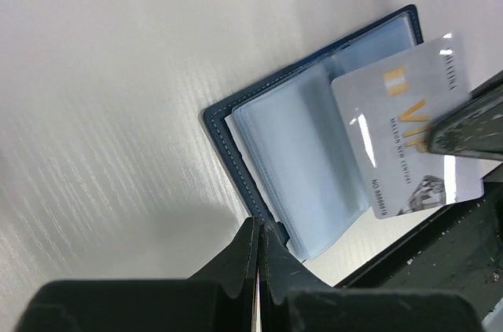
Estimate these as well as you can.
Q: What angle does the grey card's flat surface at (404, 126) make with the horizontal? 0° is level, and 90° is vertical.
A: 48 degrees
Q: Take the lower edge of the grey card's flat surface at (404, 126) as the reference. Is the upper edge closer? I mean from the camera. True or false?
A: true
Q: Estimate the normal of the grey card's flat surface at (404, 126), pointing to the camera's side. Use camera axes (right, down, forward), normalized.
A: x=-0.27, y=0.39, z=-0.88
